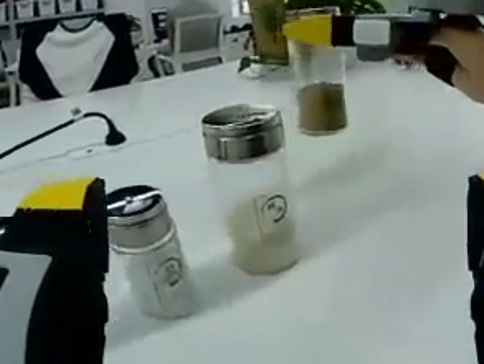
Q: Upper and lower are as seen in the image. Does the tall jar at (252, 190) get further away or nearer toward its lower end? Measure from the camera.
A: Further away.
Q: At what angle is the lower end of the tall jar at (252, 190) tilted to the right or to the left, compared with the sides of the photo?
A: To the right by 12°.
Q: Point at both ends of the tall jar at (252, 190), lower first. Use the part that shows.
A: (272, 273) and (235, 105)
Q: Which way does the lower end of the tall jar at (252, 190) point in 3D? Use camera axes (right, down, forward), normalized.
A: x=0.18, y=0.90, z=0.39
